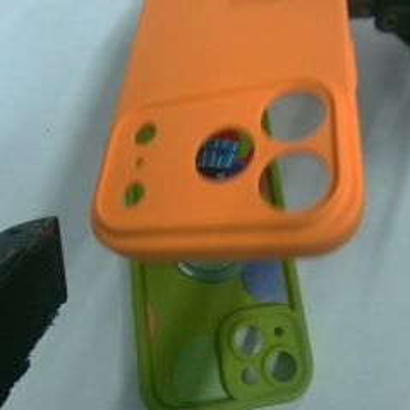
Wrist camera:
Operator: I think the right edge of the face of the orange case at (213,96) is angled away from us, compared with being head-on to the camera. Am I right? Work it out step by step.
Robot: Normal (right, down, forward): [-0.30, -0.45, -0.84]
Result: no
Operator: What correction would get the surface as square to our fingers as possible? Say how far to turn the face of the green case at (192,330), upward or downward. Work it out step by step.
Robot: Normal (right, down, forward): [0.10, -0.31, -0.95]
Fingers: [0.02, -0.30, 0.95]
Result: turn it 35 deg down
